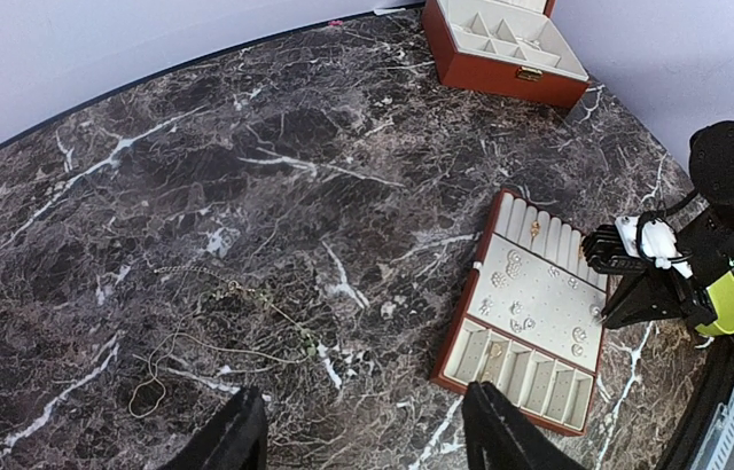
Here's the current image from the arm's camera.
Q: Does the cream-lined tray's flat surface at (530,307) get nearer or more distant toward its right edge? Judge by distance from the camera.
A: more distant
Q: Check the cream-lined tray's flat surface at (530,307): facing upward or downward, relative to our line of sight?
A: up
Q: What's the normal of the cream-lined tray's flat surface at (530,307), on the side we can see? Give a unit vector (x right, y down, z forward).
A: (0.20, -0.46, -0.87)
